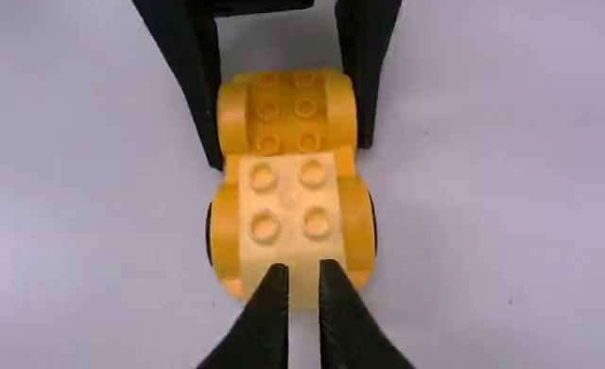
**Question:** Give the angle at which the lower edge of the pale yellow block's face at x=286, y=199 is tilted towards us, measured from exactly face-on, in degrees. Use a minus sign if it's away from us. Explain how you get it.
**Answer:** Normal (right, down, forward): (-0.03, -0.33, -0.94)
Result: 17

